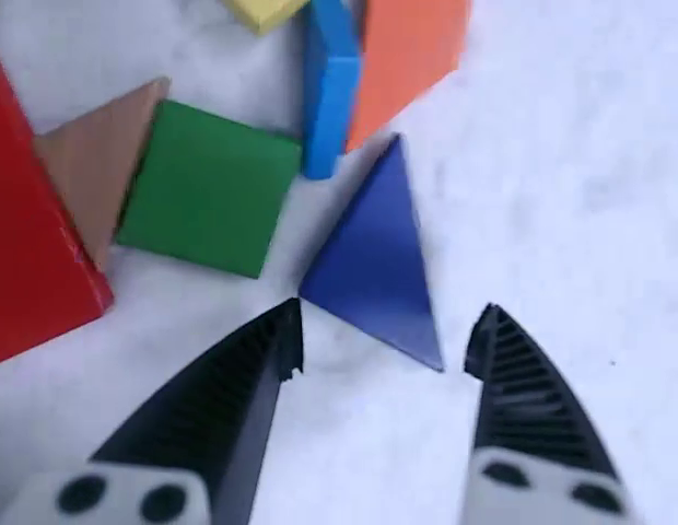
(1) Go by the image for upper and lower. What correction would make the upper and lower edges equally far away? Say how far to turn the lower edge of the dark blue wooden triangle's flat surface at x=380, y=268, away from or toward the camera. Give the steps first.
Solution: Normal (right, down, forward): x=0.15, y=0.15, z=-0.98
Result: Turn it 10° toward the camera.
